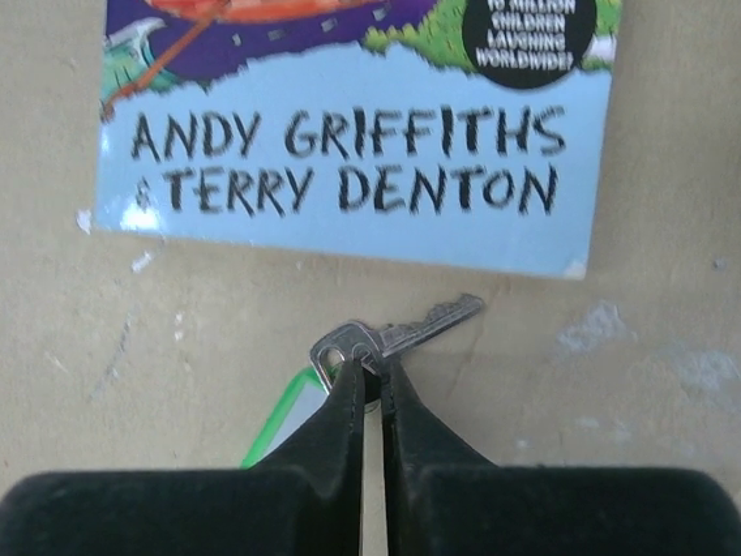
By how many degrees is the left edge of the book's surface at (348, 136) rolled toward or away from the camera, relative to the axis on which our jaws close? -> Away by 5 degrees.
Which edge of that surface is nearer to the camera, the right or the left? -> Right.
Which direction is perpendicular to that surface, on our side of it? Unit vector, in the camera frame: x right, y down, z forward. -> (-0.10, -0.01, -0.99)
